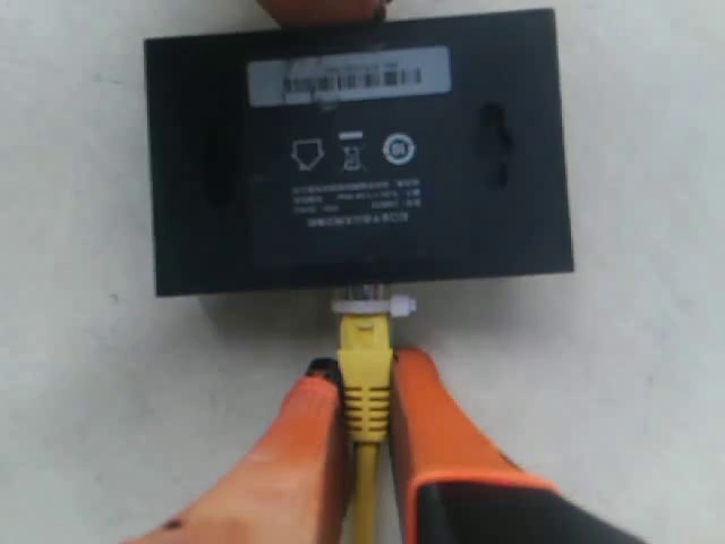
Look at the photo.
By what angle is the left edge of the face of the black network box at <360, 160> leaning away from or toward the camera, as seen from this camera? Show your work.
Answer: Normal (right, down, forward): [0.02, -0.04, -1.00]
Result: Toward the camera by 1 degree.
